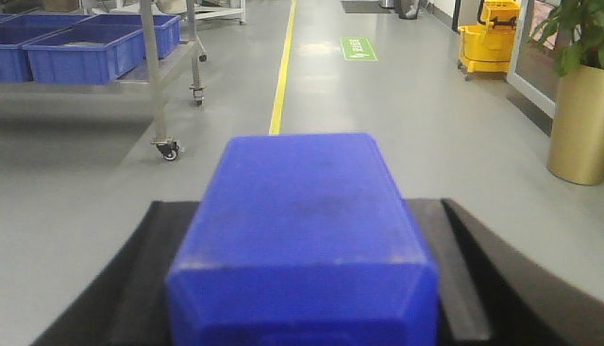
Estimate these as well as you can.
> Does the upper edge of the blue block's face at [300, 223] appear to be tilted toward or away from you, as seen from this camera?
away
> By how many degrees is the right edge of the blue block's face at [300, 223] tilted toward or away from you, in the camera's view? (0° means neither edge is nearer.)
toward by 6°
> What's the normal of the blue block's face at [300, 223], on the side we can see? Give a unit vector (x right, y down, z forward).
[-0.06, -0.87, -0.50]
